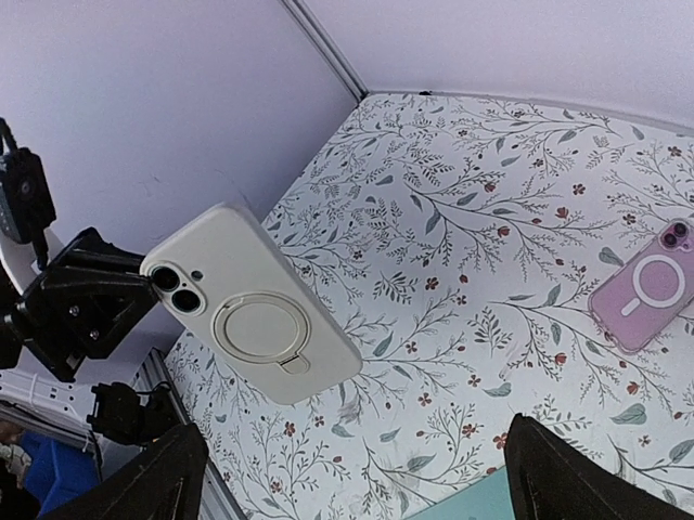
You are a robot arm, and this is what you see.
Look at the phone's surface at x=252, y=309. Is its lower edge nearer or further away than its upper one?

further away

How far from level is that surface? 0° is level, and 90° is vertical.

74 deg

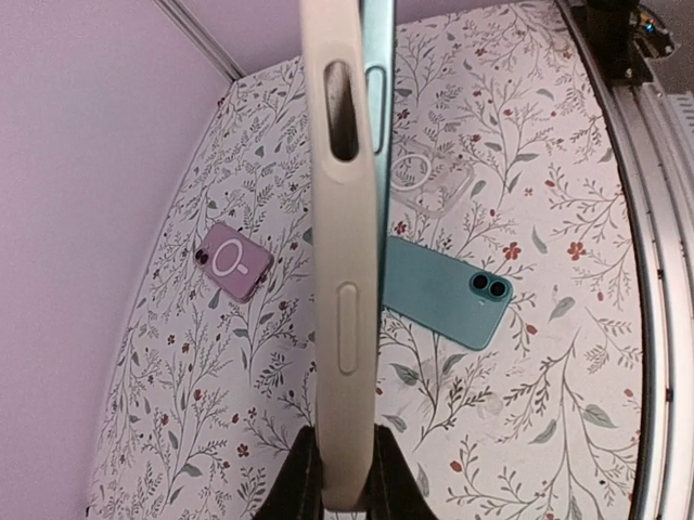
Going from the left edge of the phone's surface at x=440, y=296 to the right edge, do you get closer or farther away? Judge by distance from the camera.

closer

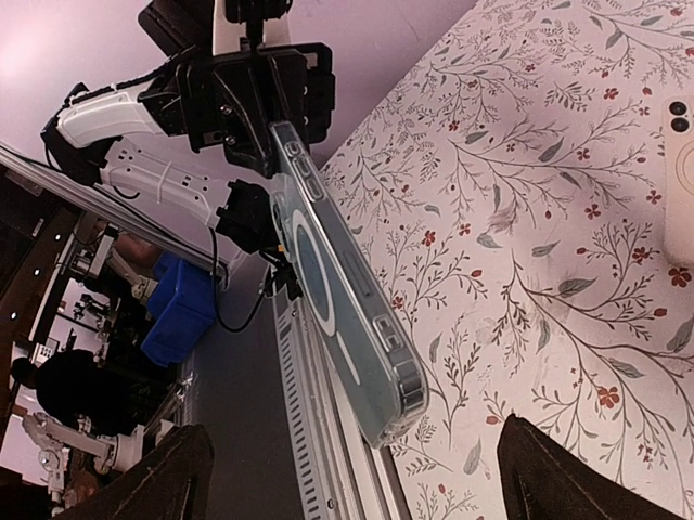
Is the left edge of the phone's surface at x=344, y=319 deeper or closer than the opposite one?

deeper

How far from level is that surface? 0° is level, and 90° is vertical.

42 deg

